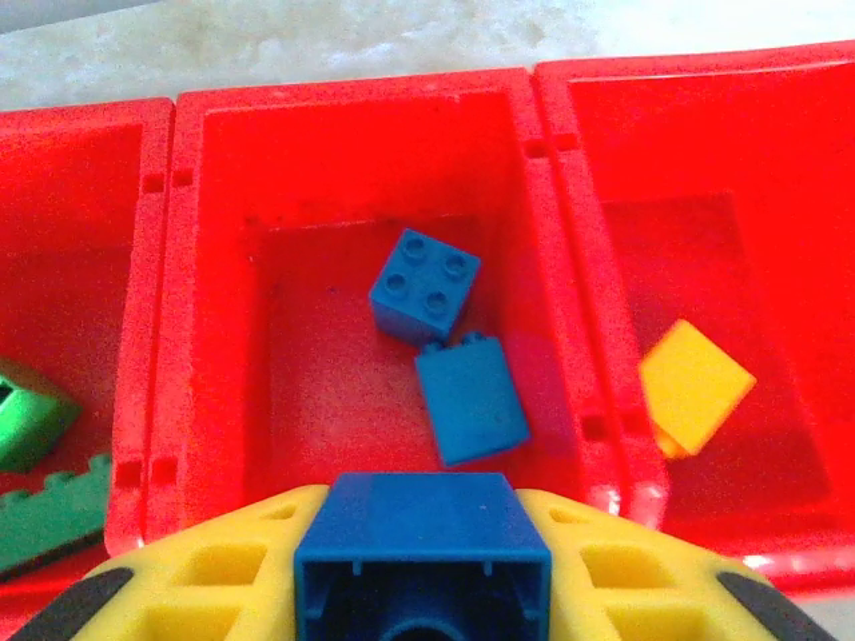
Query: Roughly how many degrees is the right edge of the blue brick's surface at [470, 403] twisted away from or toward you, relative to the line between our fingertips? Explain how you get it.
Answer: Normal (right, down, forward): x=-0.01, y=-0.35, z=-0.94
Line between the fingertips: x=1.00, y=0.01, z=0.01
Result: toward me by 1 deg
